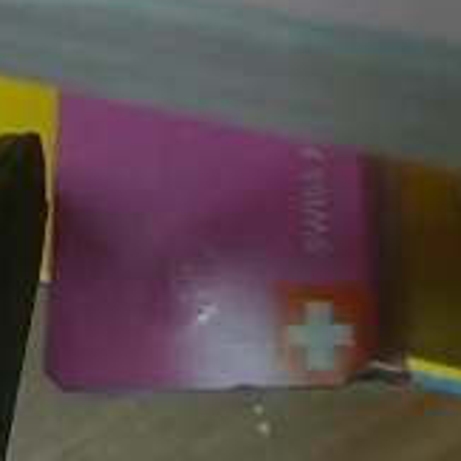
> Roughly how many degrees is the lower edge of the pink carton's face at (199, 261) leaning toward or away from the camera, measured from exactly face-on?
6° toward
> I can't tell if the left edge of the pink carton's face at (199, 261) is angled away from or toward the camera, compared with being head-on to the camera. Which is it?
away
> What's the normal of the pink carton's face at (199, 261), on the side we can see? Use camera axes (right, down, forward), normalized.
(-0.18, -0.13, -0.98)
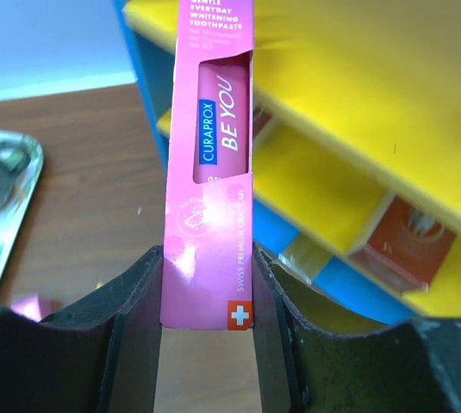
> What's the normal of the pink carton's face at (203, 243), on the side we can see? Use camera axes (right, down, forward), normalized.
(0.02, -0.23, -0.97)
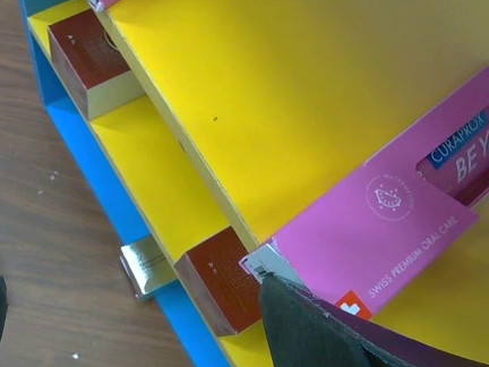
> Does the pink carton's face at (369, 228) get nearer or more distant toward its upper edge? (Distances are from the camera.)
more distant
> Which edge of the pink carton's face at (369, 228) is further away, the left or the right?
right
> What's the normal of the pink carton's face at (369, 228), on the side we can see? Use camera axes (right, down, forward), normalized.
(0.30, -0.42, -0.86)
